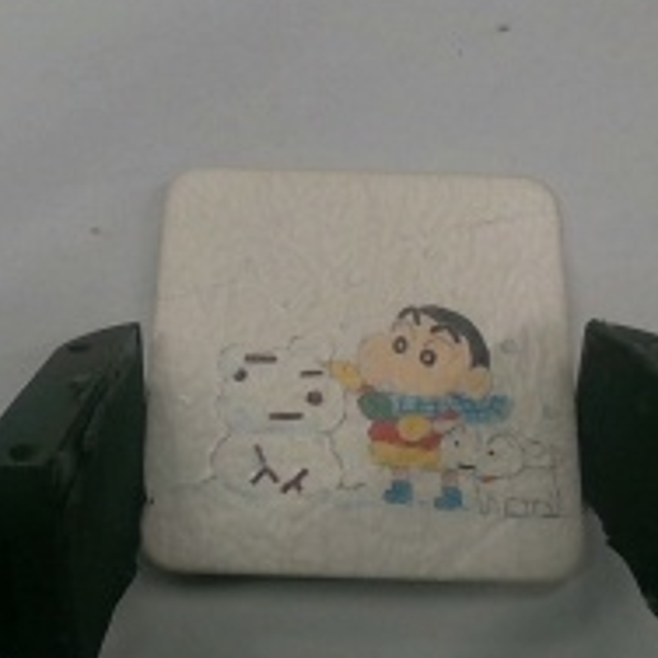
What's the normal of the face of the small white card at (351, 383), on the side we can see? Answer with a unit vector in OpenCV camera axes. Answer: [0.07, -0.32, -0.95]
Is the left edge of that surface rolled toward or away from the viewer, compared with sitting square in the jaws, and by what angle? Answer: Toward by 1 degree
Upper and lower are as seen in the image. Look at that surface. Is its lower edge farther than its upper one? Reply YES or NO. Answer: NO
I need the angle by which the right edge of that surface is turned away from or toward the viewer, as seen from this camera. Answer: Away by 6 degrees
